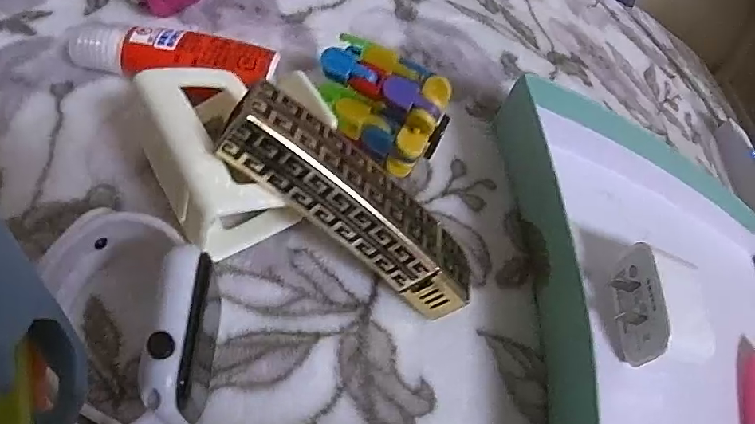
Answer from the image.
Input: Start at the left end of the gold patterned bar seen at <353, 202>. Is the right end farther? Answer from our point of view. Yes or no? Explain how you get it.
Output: Ends: right <462, 308>; left <233, 108>
Axis, left to right (right, down, forward): [0.69, 0.60, 0.41]
Result: yes
